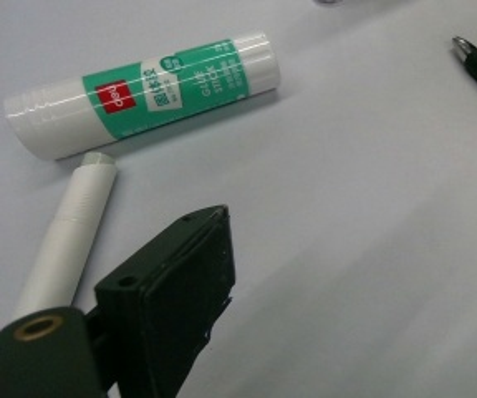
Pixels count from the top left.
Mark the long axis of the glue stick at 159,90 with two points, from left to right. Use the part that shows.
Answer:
18,137 and 272,53
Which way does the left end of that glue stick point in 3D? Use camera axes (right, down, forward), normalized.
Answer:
x=-0.91, y=0.42, z=-0.01
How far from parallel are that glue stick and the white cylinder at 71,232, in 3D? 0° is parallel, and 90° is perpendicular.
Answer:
59 degrees
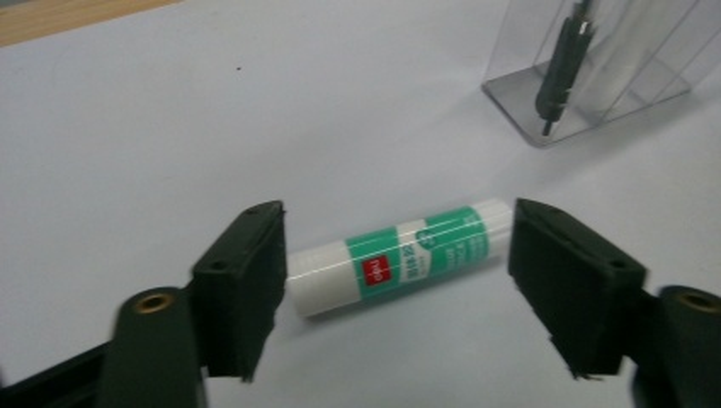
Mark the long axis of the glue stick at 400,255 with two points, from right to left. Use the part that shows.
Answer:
514,220 and 288,289
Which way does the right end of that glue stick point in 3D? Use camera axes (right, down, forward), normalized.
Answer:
x=0.95, y=-0.26, z=0.18
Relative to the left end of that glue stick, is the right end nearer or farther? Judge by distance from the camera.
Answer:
farther
